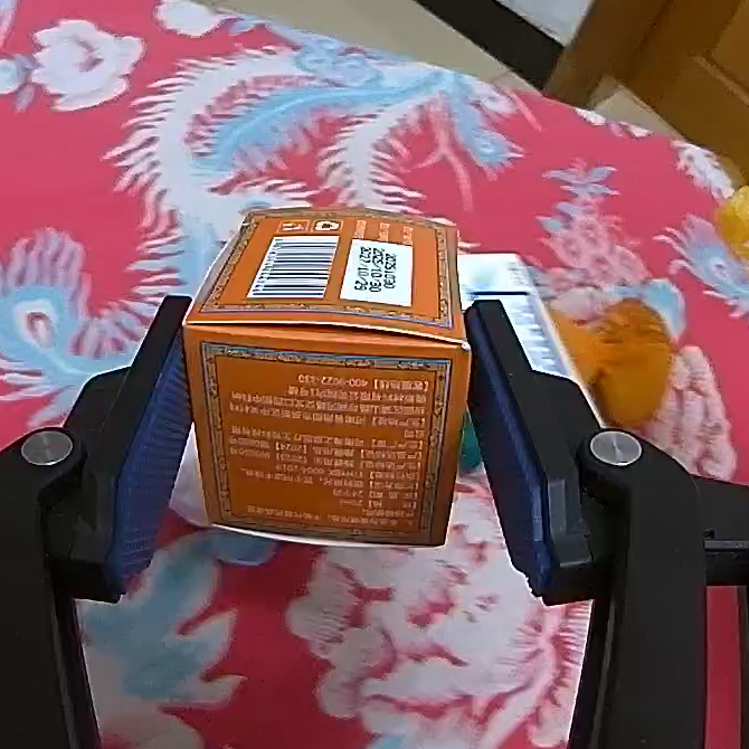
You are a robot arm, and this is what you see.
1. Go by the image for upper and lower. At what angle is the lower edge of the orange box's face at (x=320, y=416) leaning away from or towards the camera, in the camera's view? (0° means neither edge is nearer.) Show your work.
Normal (right, down, forward): x=-0.05, y=0.53, z=-0.84
Result: Away from the camera by 36°
